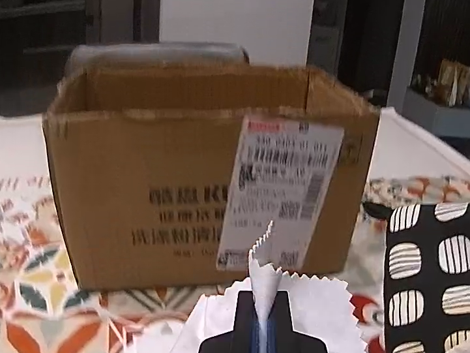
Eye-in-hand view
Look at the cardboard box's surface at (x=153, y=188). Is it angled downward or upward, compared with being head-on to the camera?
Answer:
down
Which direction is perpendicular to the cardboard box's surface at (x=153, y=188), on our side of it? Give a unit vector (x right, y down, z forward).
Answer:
x=0.17, y=0.48, z=-0.86
